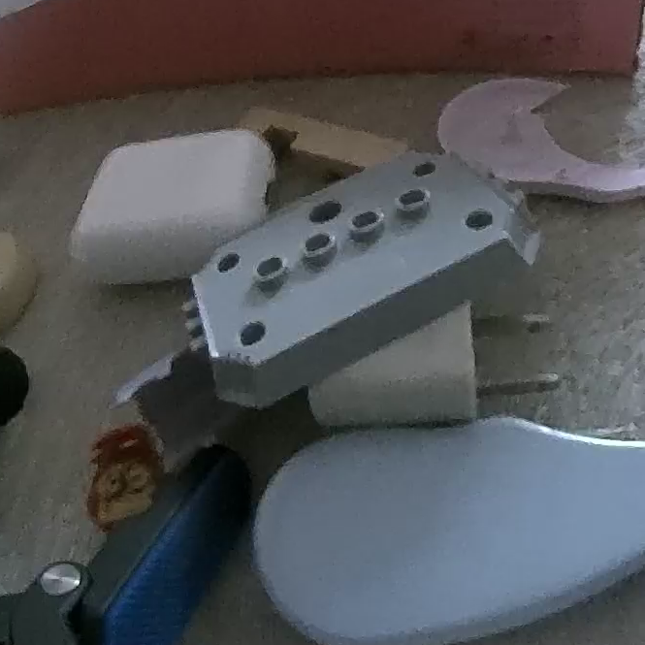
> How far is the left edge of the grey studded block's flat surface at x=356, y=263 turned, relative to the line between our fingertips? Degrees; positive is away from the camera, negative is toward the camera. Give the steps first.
Normal (right, down, forward): (-0.33, -0.66, -0.68)
Line between the fingertips: (0.96, 0.01, -0.27)
Result: 8
